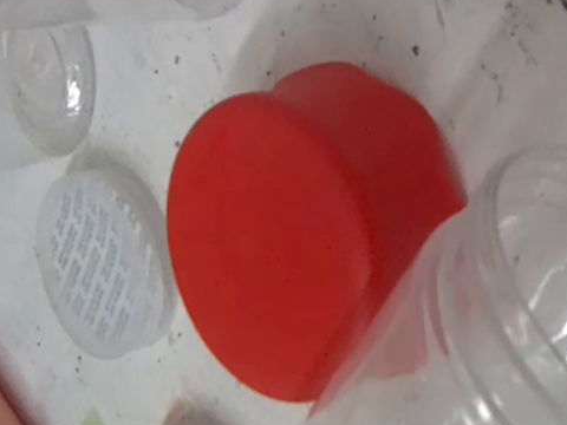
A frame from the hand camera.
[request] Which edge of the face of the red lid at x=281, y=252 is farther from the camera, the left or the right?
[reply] the left edge
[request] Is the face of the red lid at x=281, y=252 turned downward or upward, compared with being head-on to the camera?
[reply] downward
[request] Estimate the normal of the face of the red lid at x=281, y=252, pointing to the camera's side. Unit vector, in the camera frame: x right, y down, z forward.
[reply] x=-0.71, y=0.24, z=-0.66
